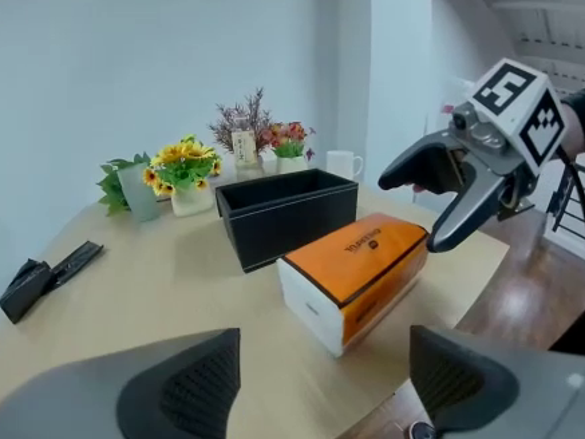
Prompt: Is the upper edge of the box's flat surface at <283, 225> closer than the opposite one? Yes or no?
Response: yes

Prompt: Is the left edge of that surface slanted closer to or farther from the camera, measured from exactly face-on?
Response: closer to the camera

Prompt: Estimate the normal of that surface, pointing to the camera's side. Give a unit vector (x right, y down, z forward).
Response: [0.45, 0.37, -0.81]

